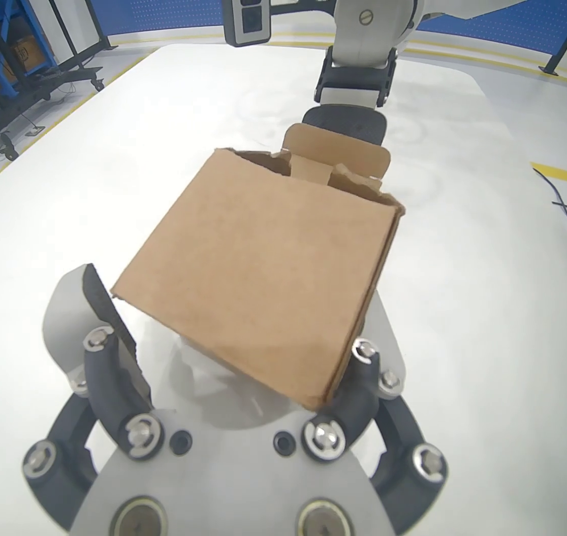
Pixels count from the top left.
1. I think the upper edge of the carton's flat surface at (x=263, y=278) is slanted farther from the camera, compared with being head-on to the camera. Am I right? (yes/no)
yes
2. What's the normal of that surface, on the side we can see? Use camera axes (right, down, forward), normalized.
(0.09, -0.38, -0.92)
